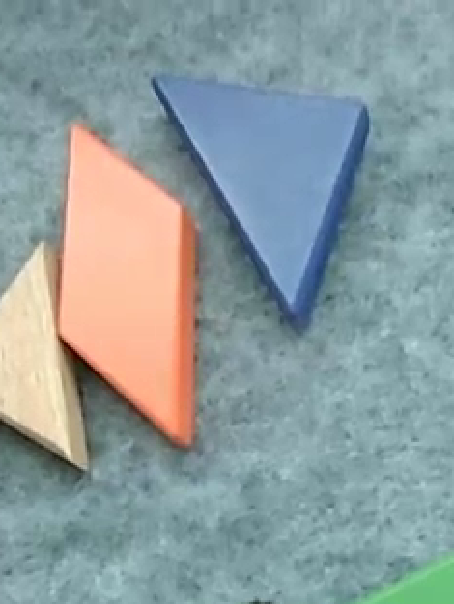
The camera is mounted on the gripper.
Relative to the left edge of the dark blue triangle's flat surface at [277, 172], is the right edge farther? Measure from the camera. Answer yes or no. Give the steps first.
Normal (right, down, forward): [-0.24, -0.46, -0.85]
Result: No.
